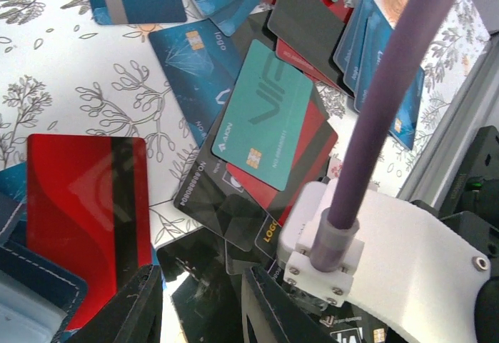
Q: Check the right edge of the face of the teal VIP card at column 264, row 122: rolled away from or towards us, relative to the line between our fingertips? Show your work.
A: Normal (right, down, forward): [0.57, -0.14, -0.81]
Line between the fingertips: [0.99, -0.01, 0.14]
Result: Away.
